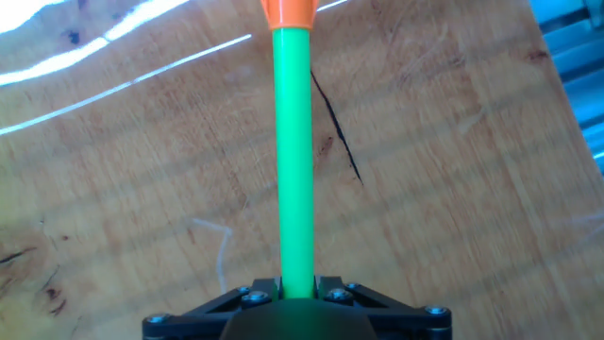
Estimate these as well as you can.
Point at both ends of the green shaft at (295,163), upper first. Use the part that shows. (293,28) and (298,297)
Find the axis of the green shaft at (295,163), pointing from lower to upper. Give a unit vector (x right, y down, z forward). x=-0.02, y=-1.00, z=-0.09
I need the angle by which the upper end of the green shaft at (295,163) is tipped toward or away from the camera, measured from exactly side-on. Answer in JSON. {"direction": "toward", "degrees": 5}
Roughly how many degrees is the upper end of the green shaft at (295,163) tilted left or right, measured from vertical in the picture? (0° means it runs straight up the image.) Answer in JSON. {"direction": "left", "degrees": 1}
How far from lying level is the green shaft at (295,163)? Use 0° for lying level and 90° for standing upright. 5°
